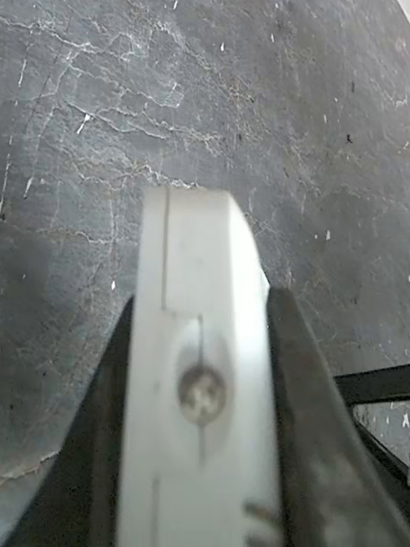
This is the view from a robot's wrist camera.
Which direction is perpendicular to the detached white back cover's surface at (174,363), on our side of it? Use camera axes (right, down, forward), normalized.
(0.00, -0.38, -0.93)
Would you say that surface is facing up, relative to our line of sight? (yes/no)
Yes.
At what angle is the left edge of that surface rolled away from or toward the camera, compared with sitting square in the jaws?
1° toward the camera.
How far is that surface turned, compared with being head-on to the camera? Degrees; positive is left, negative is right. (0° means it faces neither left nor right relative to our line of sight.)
2
